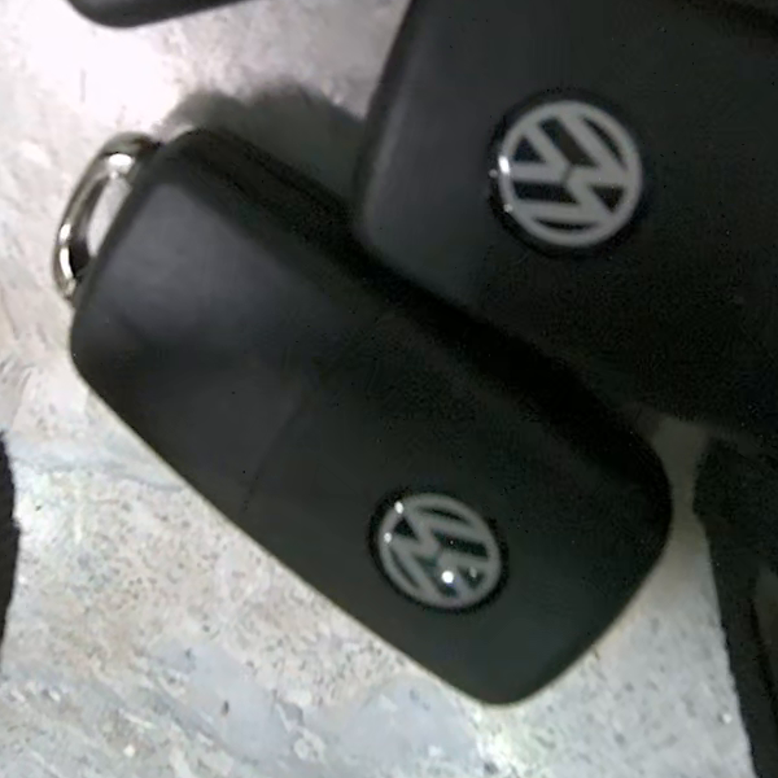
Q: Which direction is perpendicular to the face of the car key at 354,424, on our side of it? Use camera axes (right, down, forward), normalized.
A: [-0.16, 0.42, -0.89]
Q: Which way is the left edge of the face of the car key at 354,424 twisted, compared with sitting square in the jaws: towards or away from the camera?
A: away
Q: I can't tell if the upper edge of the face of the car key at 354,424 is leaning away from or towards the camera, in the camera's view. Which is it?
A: towards
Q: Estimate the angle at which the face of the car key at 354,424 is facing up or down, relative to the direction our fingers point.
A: up by 18 degrees
